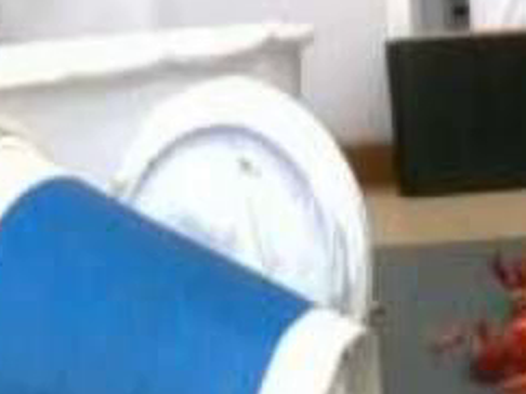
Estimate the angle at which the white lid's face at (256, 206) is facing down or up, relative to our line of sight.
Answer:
Up by 5°
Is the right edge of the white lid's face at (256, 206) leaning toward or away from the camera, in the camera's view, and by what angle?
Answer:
Toward the camera by 5°
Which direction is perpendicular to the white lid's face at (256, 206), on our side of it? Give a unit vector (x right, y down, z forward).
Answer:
[-0.09, -0.09, -0.99]
